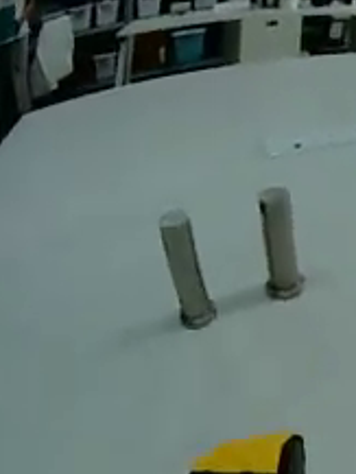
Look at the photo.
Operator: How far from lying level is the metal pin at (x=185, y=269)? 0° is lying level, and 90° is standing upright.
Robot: 89 degrees
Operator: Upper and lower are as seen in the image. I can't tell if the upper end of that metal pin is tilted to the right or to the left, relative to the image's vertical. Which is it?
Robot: left
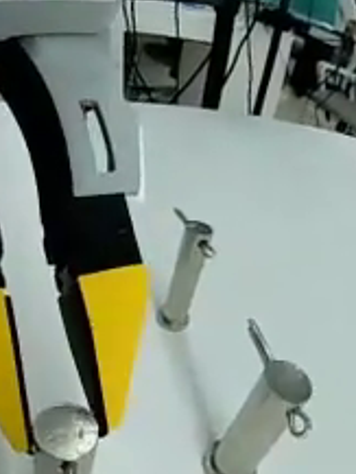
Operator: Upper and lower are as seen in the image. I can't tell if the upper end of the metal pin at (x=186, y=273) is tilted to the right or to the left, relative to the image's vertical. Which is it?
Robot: right
